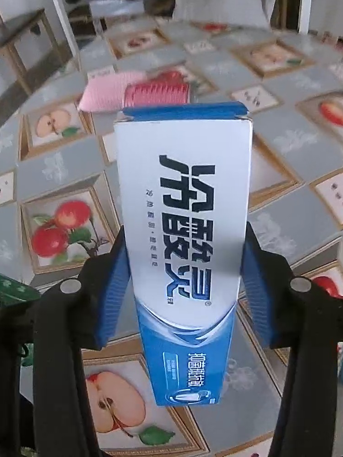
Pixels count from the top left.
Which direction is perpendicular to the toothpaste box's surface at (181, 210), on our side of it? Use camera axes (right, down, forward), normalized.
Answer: [-0.06, 0.48, -0.87]
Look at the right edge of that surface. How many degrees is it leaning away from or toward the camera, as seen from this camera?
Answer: Toward by 2 degrees
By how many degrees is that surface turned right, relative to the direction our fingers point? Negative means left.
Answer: -2
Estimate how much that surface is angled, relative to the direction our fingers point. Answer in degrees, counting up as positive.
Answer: -1
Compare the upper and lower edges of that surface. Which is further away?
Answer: Lower
